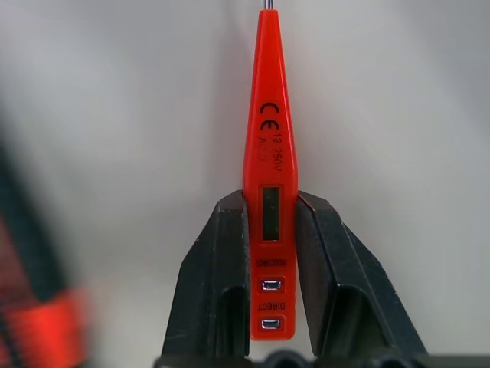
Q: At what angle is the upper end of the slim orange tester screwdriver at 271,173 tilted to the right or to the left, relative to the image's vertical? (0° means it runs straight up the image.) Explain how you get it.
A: Ends: upper 267,0; lower 274,340
Result: 1 deg left
